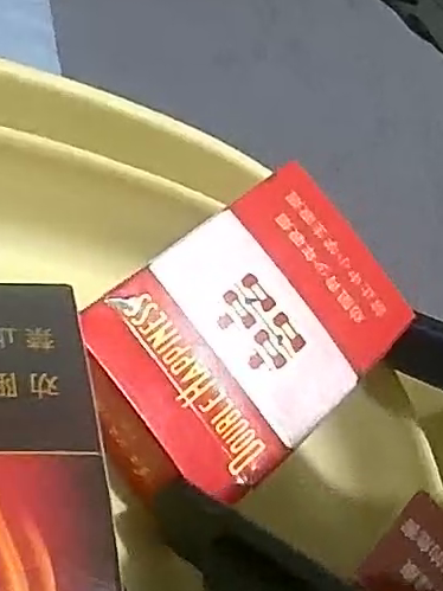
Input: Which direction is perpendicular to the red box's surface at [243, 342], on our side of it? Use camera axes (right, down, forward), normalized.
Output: (0.33, -0.47, -0.82)
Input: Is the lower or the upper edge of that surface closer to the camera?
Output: lower
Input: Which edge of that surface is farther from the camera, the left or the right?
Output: right
